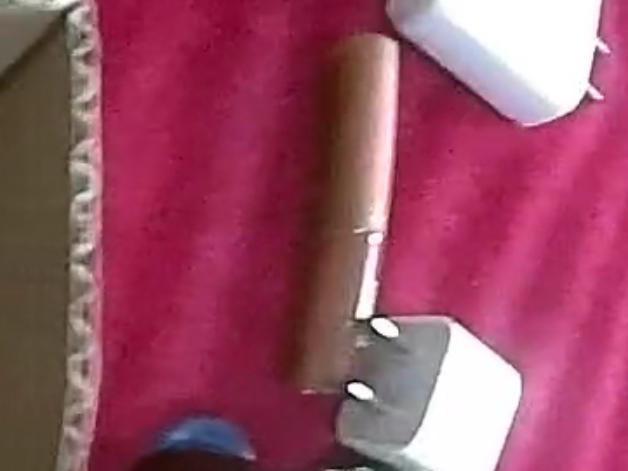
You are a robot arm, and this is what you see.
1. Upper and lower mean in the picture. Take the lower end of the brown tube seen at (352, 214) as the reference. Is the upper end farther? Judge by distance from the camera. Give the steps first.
Ends: upper (372, 33); lower (317, 393)
Axis, lower to upper (right, down, forward): [0.16, -0.98, 0.12]
Result: yes
